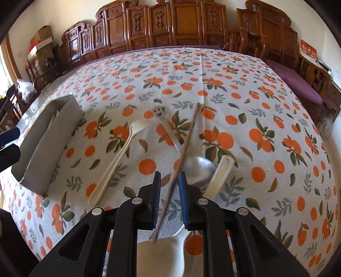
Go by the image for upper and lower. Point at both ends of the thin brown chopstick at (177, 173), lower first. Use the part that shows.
(152, 242) and (198, 103)
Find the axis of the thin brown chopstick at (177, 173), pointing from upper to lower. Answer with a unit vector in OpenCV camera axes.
(-0.31, 0.76, -0.56)
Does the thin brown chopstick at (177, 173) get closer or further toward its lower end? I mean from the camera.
Closer.
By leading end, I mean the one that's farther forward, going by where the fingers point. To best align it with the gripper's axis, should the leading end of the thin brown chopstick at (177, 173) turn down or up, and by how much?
Turn it 41 degrees down.
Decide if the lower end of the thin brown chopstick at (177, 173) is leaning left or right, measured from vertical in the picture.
Left.
